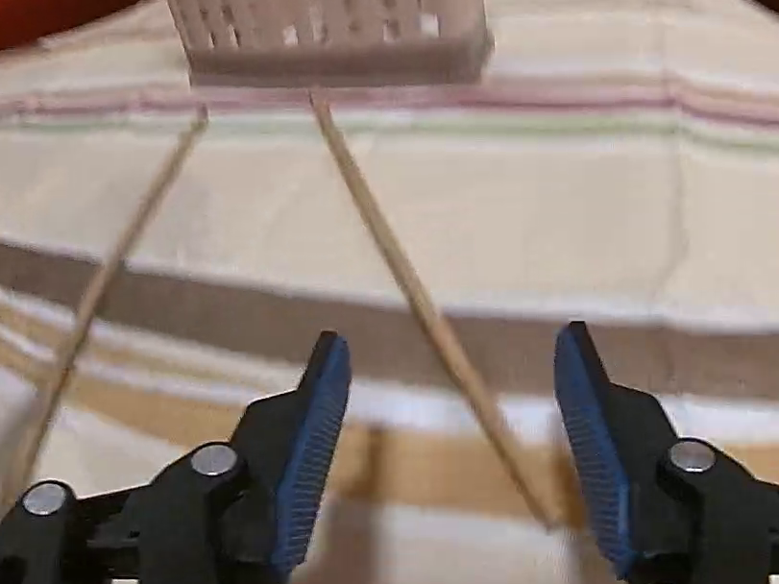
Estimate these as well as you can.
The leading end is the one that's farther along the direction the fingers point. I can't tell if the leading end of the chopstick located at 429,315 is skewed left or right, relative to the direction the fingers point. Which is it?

Left

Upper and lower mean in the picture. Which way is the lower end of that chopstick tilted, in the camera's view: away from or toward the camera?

Toward

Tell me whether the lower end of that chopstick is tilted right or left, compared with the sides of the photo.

Right

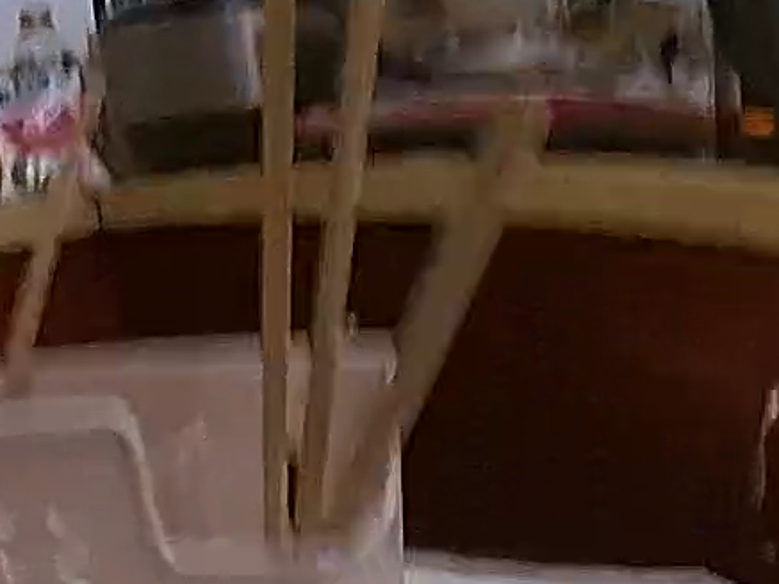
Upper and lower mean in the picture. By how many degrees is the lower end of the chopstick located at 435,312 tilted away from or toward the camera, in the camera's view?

Away by 39°

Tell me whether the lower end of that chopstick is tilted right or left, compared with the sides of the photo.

Left

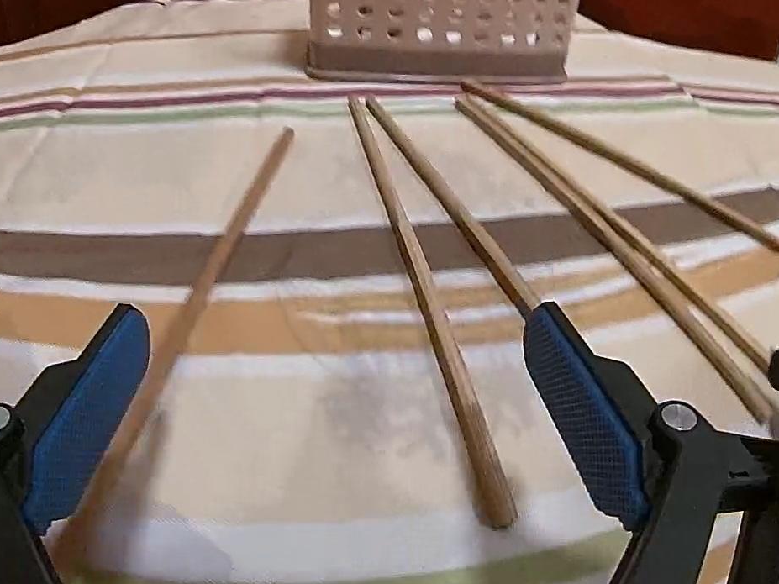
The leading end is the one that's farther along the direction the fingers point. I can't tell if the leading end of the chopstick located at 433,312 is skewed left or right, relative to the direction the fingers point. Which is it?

Left

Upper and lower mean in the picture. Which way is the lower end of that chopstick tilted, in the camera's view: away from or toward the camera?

Toward

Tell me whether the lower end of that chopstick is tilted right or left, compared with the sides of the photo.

Right

